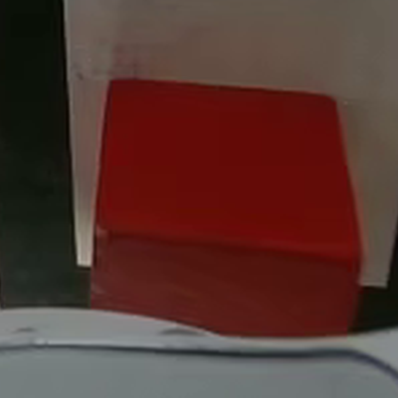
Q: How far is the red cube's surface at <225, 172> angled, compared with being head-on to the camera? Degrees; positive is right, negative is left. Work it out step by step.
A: Normal (right, down, forward): (0.10, -0.72, -0.69)
Result: 9
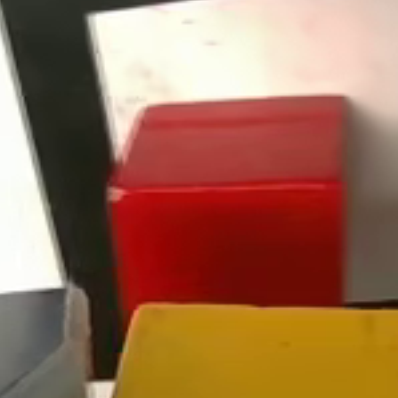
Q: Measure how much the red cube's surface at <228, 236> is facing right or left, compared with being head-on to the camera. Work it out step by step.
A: Normal (right, down, forward): (-0.11, 0.42, -0.90)
Result: Left by 6°.
